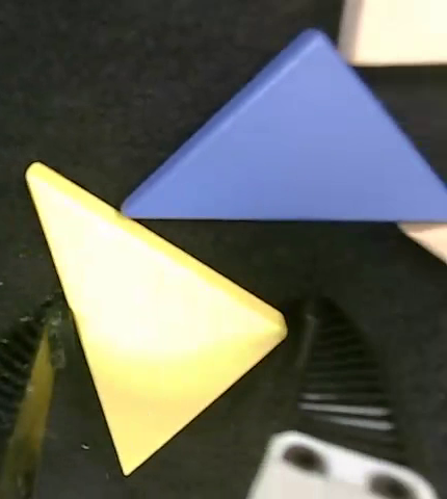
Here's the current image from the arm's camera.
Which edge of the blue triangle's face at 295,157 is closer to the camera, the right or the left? left
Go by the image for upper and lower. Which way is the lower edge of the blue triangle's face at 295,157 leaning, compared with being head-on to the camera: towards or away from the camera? away
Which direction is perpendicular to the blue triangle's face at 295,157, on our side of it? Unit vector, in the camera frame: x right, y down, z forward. (0.10, 0.50, -0.86)
